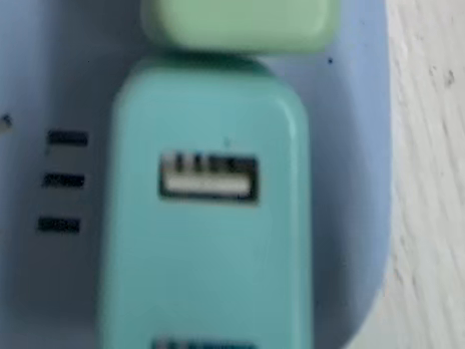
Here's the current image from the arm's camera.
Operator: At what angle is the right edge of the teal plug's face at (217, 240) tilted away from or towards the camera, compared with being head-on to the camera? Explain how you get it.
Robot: Normal (right, down, forward): [0.12, 0.17, -0.98]
Result: 6° away from the camera
